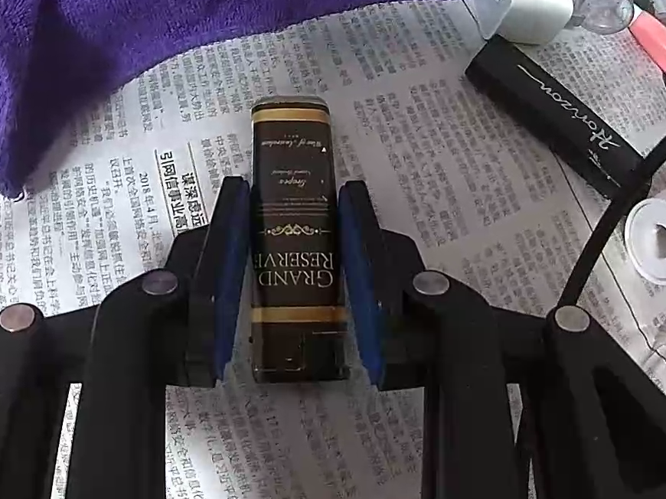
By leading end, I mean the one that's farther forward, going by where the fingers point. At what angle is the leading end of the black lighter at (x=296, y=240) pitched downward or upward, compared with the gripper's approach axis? 42° upward.
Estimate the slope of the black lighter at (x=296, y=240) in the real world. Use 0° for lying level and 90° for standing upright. 1°.
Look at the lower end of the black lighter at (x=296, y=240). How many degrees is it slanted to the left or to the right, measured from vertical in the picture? 1° to the right.
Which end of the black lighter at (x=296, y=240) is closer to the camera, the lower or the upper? The lower end.
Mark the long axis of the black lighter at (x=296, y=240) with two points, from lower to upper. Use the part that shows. (x=300, y=381) and (x=293, y=97)
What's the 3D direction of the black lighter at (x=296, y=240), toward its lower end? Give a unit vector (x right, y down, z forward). (0.05, 0.98, -0.19)
